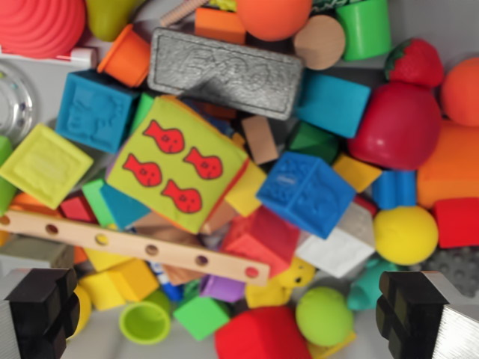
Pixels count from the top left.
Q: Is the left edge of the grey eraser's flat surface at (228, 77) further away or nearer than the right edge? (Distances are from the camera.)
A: further away
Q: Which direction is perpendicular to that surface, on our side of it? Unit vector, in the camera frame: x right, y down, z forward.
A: (-0.19, 0.33, -0.93)
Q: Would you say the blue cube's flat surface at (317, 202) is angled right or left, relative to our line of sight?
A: right
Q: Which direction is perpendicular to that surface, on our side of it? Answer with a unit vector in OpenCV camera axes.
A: (0.42, 0.19, -0.89)
